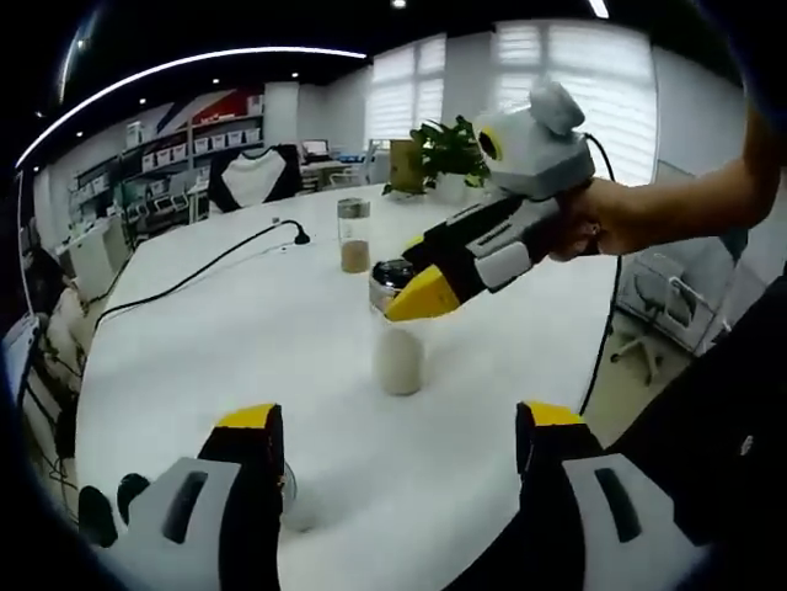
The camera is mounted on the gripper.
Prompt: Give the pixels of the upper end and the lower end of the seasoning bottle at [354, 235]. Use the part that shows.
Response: [351, 197] and [357, 272]

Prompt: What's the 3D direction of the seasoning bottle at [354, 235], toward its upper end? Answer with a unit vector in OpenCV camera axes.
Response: x=-0.01, y=-0.84, z=-0.55

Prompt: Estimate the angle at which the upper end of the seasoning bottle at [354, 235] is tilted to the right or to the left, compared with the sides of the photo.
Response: 4° left.

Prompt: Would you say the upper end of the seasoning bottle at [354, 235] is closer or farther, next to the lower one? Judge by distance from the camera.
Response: Closer.

